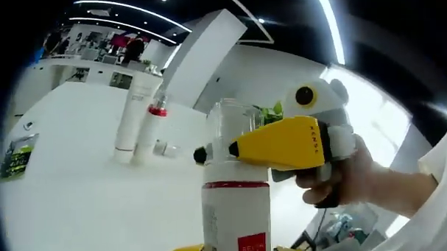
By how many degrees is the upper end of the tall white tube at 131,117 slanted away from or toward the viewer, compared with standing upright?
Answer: 2° away from the viewer
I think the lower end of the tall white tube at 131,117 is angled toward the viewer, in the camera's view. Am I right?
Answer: no
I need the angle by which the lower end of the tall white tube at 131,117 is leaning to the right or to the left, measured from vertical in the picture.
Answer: 18° to the left
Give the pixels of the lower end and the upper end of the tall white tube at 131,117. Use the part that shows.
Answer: 121,162 and 149,74
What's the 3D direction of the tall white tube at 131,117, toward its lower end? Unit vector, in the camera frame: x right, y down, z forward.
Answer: [-0.47, 0.87, 0.13]
